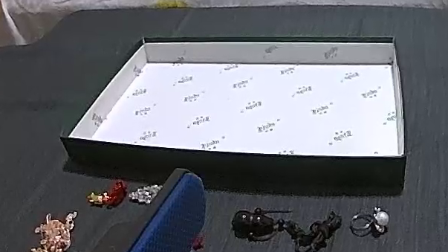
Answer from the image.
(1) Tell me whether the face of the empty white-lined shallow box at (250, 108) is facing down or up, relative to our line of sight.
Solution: Up.
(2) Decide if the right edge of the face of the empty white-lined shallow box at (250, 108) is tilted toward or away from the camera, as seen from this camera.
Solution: Toward.
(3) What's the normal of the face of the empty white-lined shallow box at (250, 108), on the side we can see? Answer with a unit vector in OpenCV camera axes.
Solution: x=-0.18, y=-0.79, z=-0.59
